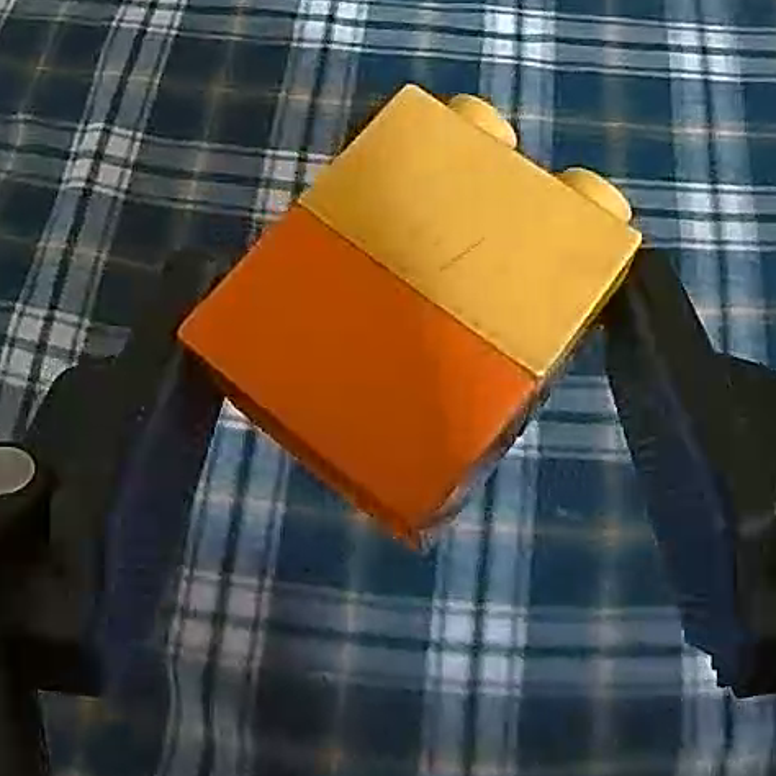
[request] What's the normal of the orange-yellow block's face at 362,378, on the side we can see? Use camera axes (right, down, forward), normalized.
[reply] [-0.01, -0.24, -0.97]
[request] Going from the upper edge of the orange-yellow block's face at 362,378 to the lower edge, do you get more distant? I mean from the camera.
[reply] nope
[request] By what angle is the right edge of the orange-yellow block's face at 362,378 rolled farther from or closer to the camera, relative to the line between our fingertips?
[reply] 1 degree farther
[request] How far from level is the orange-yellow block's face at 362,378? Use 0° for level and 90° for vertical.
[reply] 5 degrees
